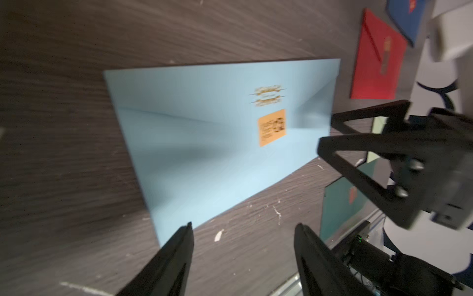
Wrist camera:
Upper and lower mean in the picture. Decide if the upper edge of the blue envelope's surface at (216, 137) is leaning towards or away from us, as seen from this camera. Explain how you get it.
Normal (right, down, forward): x=0.57, y=0.23, z=-0.79
Result: Towards us
